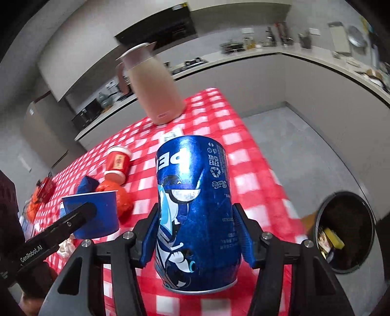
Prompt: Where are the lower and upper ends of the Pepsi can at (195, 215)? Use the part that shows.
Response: (200, 294) and (190, 135)

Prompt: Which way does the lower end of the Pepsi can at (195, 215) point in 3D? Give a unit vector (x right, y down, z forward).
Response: x=0.06, y=0.87, z=-0.50

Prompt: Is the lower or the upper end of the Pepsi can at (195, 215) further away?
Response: The upper end

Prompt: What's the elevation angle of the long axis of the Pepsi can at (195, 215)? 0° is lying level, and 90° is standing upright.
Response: 17 degrees

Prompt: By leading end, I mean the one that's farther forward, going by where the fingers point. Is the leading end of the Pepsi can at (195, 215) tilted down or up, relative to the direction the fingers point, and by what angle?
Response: 49 degrees up

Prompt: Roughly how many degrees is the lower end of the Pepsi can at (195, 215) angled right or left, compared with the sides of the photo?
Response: 4 degrees right

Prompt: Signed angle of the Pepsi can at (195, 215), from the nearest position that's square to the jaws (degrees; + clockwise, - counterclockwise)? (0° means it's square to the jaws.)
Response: -5

